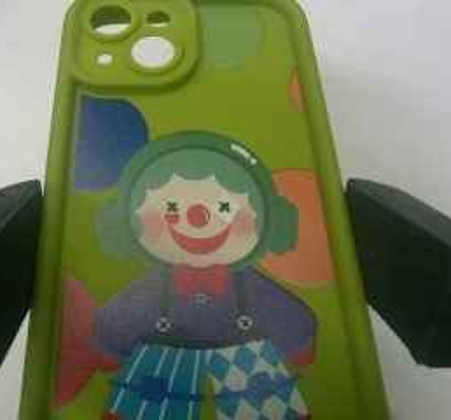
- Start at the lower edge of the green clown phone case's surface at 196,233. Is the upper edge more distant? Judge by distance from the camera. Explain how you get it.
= Normal (right, down, forward): x=0.13, y=-0.36, z=-0.92
Result: Yep.
